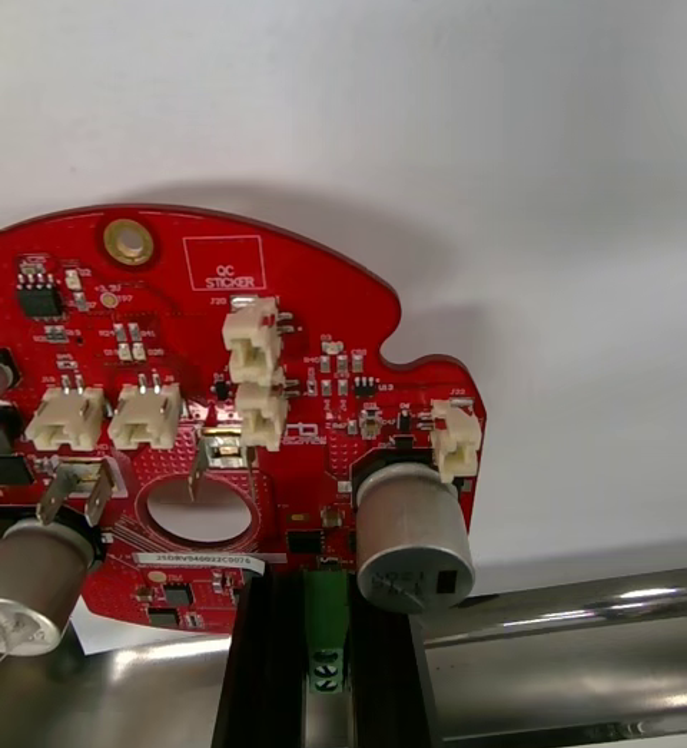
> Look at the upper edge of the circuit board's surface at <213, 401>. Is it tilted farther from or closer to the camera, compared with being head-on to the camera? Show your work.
Normal (right, down, forward): [0.02, 0.55, -0.83]
Result: closer
